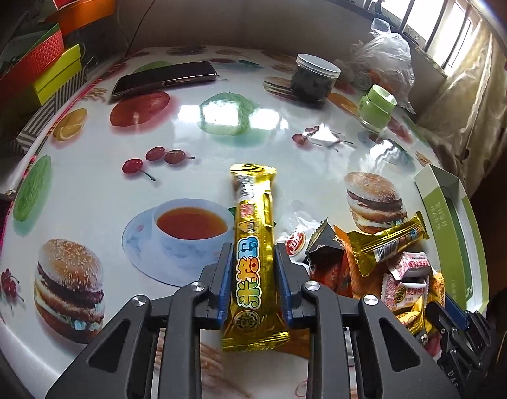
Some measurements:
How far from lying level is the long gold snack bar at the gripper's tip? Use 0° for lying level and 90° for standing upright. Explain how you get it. Ends: upper (x=253, y=164); lower (x=253, y=351)
Axis, lower to upper (right, down, forward): x=0.00, y=-0.80, z=0.60
Up: x=0.16, y=-0.50, z=-0.85
Result: 6°
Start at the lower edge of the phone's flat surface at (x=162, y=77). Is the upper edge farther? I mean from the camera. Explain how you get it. Normal (right, down, forward): x=0.16, y=-0.49, z=-0.86
Result: yes
